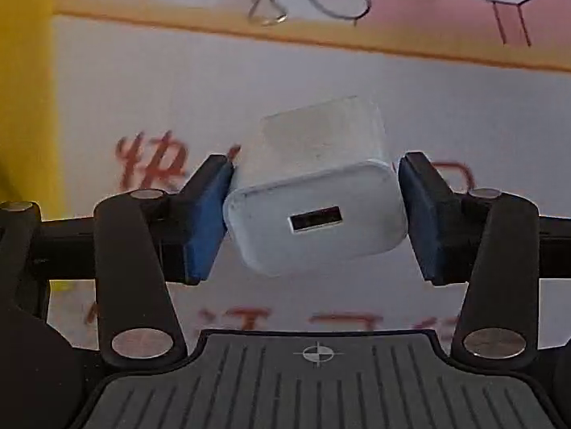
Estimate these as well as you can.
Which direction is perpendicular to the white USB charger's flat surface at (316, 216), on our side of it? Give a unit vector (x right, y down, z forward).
[-0.03, 0.54, -0.84]

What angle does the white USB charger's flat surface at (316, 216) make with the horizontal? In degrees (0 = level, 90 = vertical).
56°

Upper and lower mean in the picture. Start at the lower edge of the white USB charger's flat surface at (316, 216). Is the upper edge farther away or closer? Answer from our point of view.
closer

